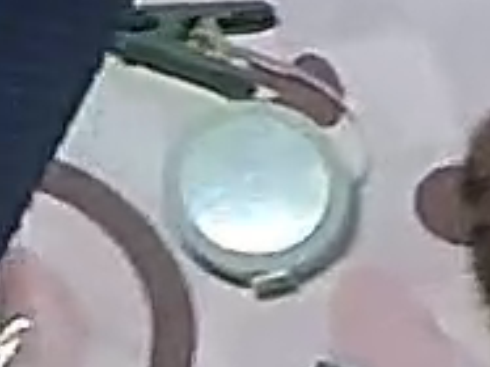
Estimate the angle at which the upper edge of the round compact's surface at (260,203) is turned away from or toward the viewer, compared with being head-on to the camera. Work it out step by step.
Normal (right, down, forward): (-0.16, -0.33, -0.93)
Result: away by 19°
